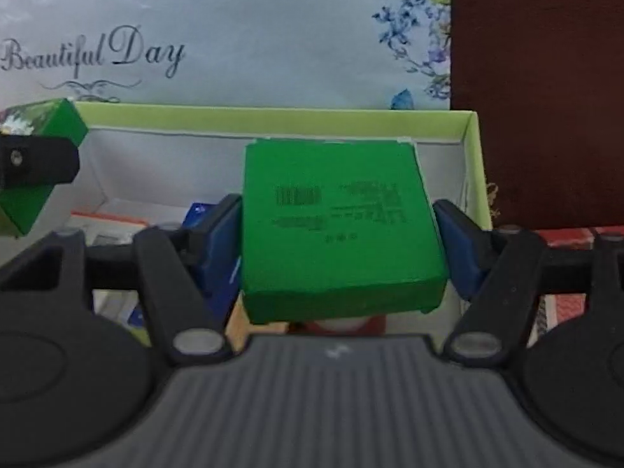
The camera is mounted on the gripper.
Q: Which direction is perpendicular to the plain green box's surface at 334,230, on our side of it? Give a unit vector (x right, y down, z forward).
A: (-0.02, -0.57, -0.82)
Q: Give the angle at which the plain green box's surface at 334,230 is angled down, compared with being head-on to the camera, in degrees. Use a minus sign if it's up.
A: -35
